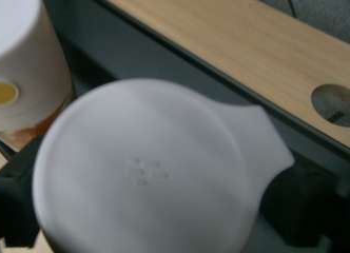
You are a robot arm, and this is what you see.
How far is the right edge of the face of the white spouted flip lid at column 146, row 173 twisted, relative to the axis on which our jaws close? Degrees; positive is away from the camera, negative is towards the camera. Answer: 1
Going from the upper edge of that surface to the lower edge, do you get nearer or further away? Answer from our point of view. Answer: Nearer.
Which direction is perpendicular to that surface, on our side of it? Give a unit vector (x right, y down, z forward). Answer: x=0.20, y=-0.45, z=-0.87
